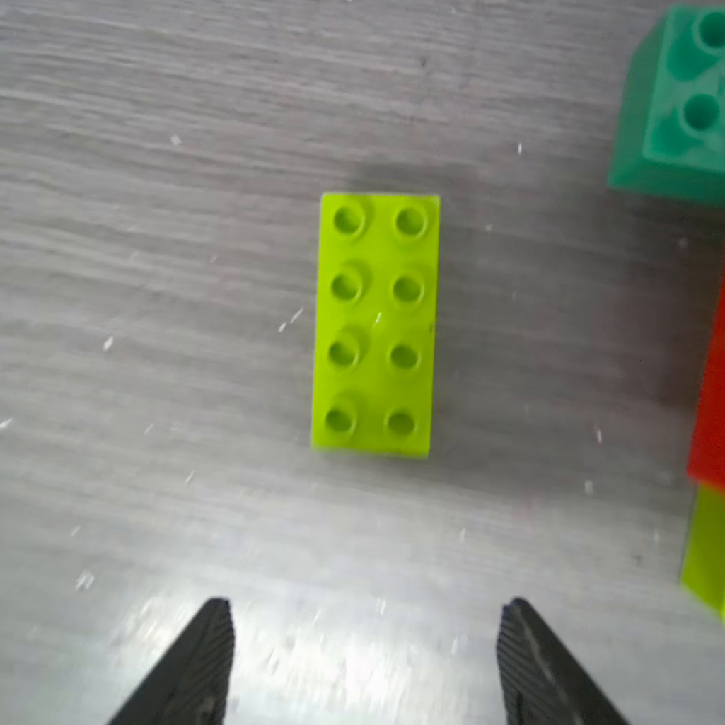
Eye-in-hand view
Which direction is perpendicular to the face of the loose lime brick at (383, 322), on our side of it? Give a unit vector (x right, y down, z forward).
(-0.11, 0.02, -0.99)

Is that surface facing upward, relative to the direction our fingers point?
yes

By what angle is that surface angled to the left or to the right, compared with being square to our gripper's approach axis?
5 deg left

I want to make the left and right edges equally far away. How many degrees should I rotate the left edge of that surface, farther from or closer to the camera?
turn it 4 deg closer to the camera

